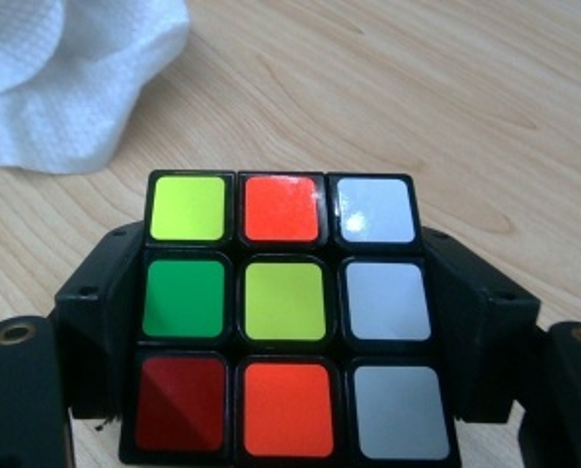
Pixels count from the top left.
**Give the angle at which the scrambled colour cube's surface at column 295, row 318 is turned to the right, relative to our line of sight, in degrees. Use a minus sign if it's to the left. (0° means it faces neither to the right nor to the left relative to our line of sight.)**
7

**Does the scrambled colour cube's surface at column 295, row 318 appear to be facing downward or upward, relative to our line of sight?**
upward

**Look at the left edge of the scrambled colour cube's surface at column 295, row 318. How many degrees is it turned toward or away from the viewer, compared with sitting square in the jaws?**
away from the viewer by 2°

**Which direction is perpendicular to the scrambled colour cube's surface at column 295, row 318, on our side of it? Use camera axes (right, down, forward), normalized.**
[0.10, -0.42, -0.90]

